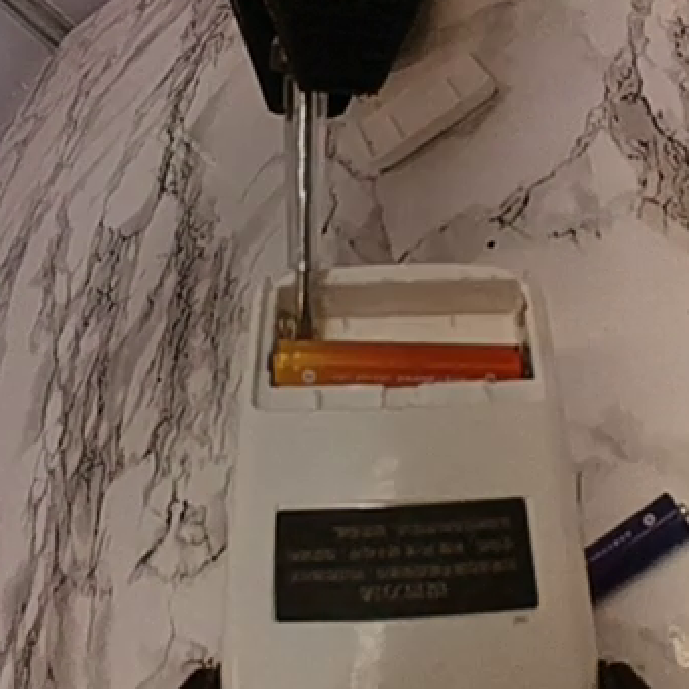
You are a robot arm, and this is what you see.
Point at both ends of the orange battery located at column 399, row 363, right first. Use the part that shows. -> column 526, row 361 and column 271, row 364
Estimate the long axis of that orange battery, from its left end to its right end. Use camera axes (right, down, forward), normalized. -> x=1.00, y=-0.01, z=-0.02
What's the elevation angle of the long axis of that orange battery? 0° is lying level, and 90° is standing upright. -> 34°
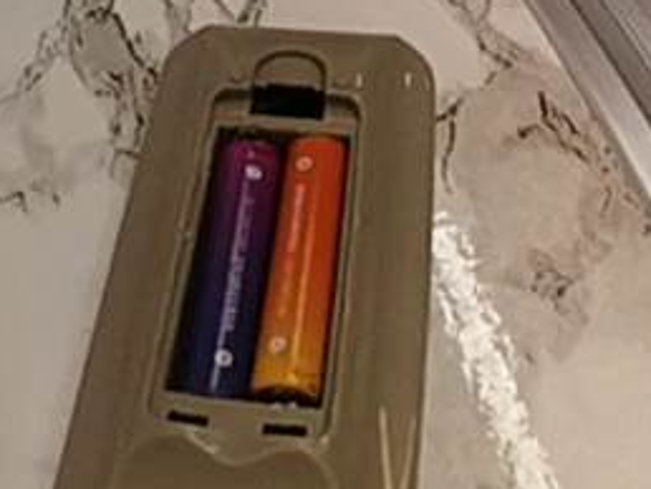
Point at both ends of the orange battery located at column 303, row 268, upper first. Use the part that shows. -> column 319, row 136 and column 286, row 400
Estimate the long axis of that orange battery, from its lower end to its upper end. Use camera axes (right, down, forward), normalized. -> x=0.09, y=-0.86, z=0.49
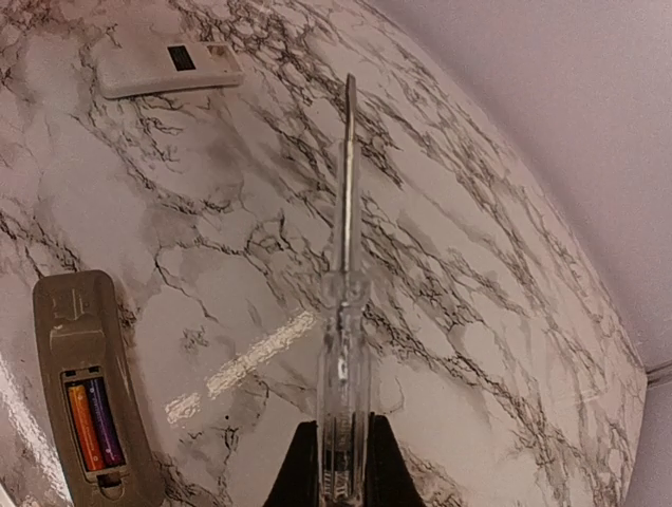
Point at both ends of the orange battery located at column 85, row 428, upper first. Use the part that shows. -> column 76, row 386 and column 96, row 470
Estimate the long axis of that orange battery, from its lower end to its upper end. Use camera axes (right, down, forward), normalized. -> x=-0.31, y=-0.90, z=0.30
